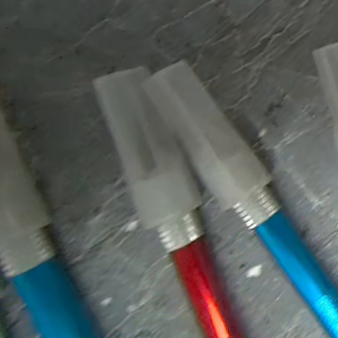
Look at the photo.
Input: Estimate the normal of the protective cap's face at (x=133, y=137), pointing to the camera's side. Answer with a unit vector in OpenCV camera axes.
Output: (-0.74, 0.14, -0.66)
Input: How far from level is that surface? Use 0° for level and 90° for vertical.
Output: 26 degrees.
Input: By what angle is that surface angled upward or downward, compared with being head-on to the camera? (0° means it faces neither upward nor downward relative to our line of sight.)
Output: Down by 8 degrees.
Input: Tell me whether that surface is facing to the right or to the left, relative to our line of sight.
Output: Left.
